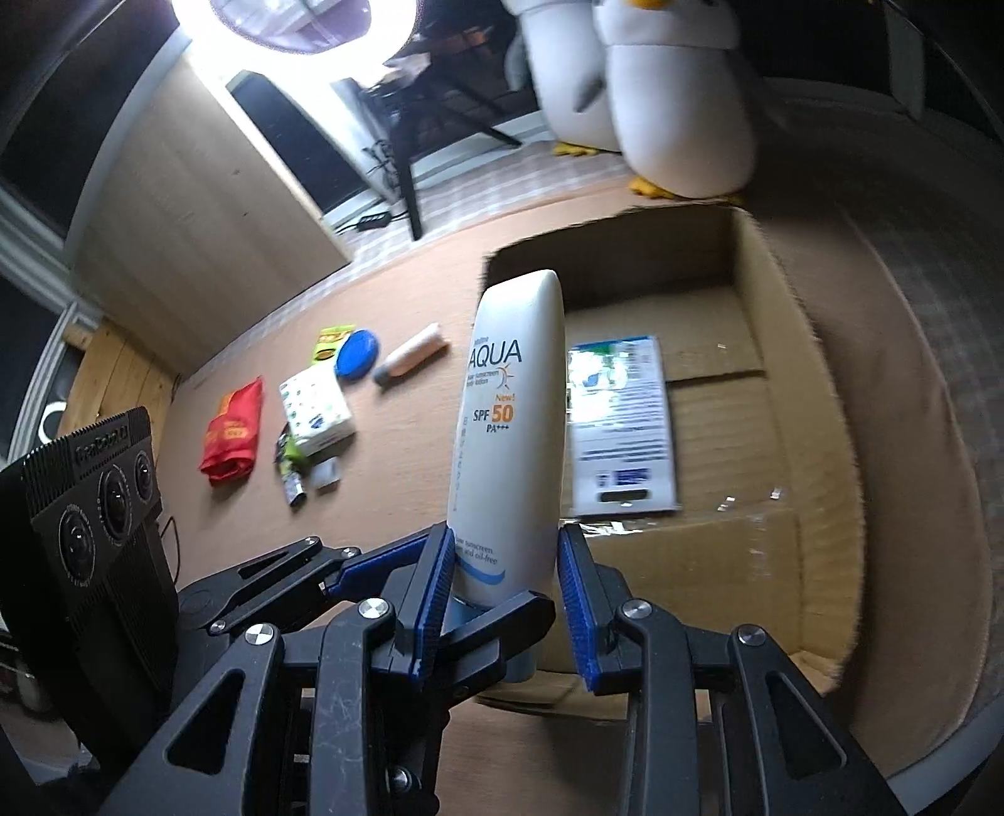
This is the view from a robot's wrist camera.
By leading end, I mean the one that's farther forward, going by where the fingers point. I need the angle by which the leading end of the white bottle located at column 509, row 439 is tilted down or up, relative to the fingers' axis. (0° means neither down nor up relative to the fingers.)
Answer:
67° up
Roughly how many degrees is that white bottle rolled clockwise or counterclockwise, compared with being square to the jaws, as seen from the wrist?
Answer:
4° clockwise
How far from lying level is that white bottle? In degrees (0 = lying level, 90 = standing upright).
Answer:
13°
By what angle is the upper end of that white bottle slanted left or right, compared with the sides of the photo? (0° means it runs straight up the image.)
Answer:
4° right
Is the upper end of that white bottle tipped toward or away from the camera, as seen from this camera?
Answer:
away from the camera
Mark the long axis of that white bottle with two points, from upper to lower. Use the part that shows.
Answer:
column 521, row 267 and column 497, row 611
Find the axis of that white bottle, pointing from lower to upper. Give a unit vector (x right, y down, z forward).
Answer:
[0.07, -0.98, 0.19]
